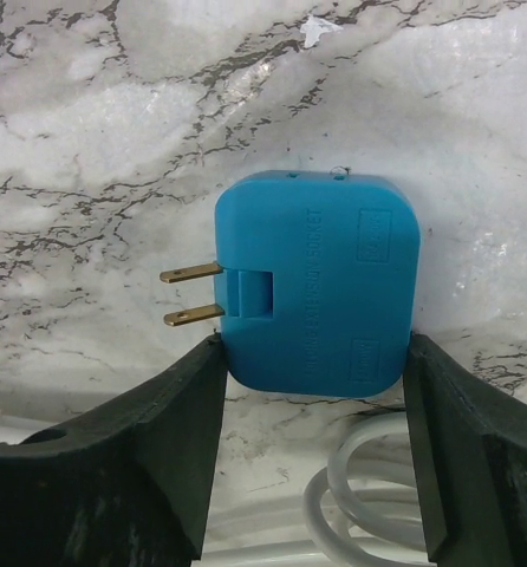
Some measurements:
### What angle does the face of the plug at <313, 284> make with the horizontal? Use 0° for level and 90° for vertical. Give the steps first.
Normal (right, down, forward): [-0.22, 0.32, -0.92]
Up: [-0.21, 0.36, -0.91]
Result: 3°

